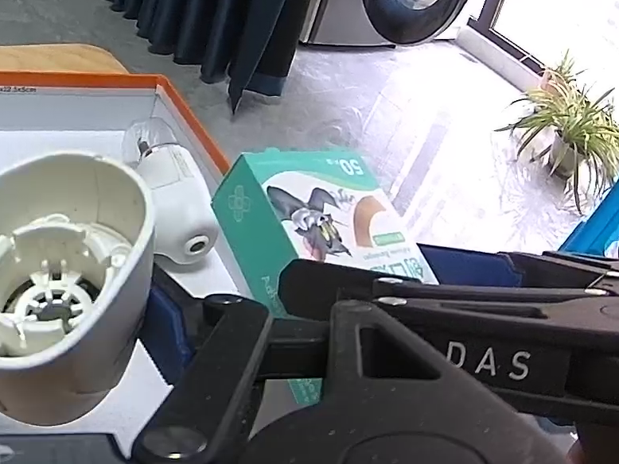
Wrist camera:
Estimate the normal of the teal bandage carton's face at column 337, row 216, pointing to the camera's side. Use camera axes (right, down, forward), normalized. x=0.52, y=-0.60, z=-0.61
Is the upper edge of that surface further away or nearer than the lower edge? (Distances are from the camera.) further away
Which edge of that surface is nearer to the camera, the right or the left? the left edge
